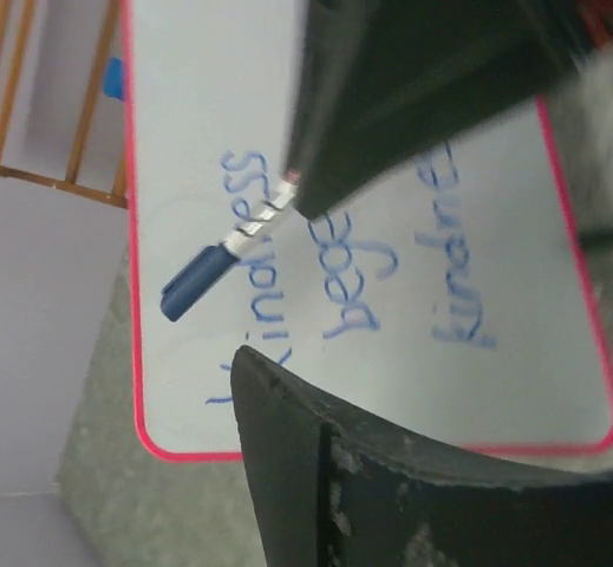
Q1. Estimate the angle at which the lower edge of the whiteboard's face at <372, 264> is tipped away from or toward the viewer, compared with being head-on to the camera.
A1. 17 degrees toward the viewer

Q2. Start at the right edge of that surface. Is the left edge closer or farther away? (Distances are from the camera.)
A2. closer

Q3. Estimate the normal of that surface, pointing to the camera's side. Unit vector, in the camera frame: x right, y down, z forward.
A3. x=0.26, y=-0.23, z=-0.94

